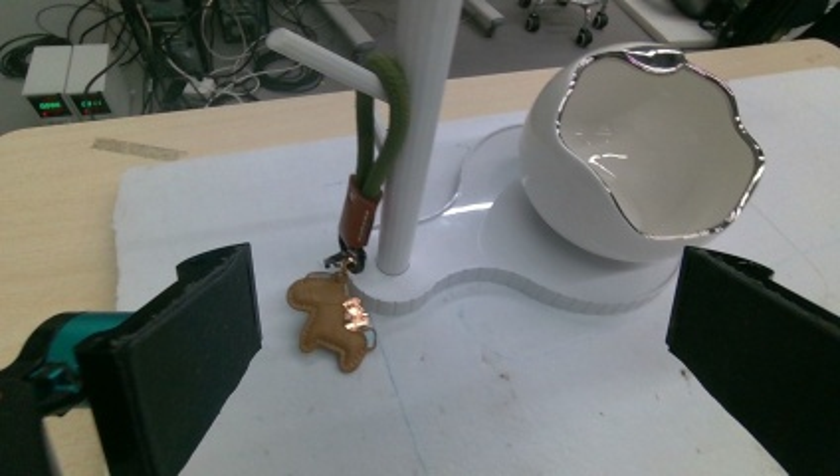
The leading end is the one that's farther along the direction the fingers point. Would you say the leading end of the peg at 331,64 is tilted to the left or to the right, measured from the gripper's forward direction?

Right.

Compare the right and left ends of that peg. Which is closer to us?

Left.

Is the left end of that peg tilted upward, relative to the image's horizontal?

Yes.

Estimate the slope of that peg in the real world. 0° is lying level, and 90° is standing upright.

35 deg.

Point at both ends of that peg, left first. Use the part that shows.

268,33 and 388,93

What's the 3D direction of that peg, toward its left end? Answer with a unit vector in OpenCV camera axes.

x=-0.64, y=-0.09, z=-0.76

